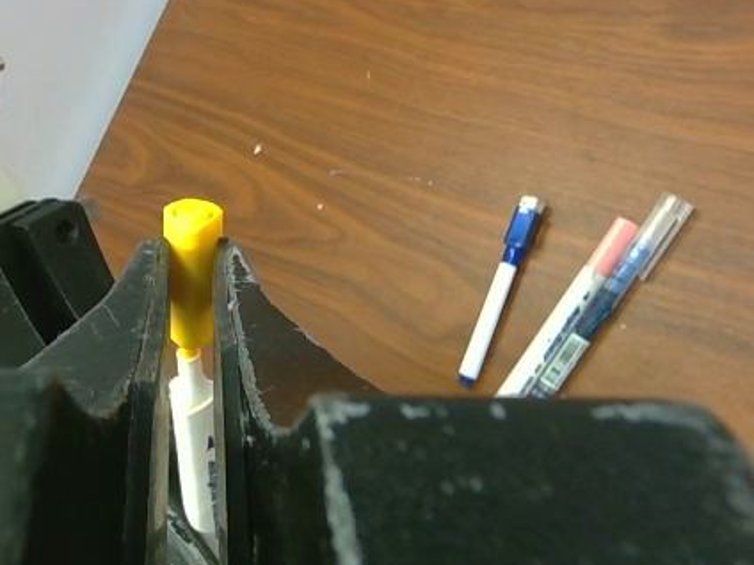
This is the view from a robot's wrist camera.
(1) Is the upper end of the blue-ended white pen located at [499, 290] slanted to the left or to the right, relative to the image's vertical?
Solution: to the right
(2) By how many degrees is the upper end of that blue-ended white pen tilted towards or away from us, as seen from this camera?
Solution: 0°
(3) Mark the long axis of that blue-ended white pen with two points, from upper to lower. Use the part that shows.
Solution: [534, 197] and [463, 384]
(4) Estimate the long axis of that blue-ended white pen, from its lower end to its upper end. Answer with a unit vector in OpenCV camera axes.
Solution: (0.36, -0.93, -0.04)
